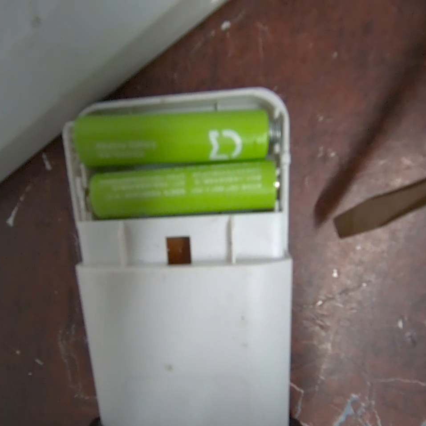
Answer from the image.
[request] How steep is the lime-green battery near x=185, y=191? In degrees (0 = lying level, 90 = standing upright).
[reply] 3°
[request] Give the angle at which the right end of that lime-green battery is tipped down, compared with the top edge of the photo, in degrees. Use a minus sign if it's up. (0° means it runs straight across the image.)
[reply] -6
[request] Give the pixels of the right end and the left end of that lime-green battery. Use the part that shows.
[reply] x=278, y=180 and x=89, y=201
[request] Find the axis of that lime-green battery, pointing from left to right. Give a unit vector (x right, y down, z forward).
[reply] (1.00, -0.09, -0.02)
